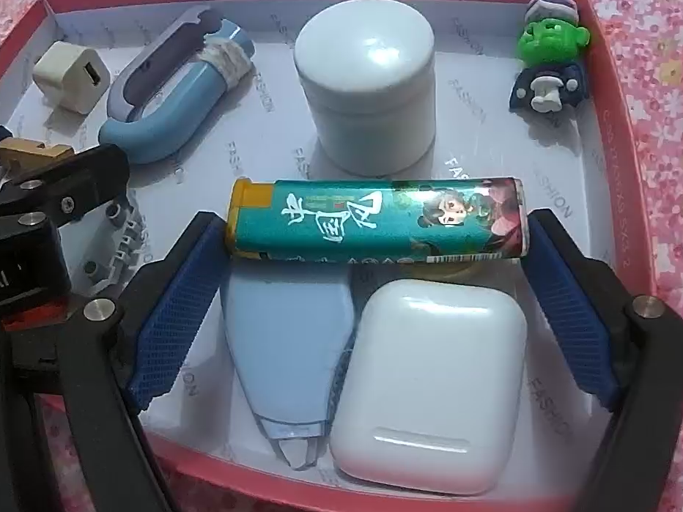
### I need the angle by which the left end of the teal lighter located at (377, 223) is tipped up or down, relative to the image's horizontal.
0°

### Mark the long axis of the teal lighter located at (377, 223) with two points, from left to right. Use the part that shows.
(226, 218) and (529, 217)

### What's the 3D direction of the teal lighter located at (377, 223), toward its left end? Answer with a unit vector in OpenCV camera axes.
x=-0.99, y=-0.02, z=0.15

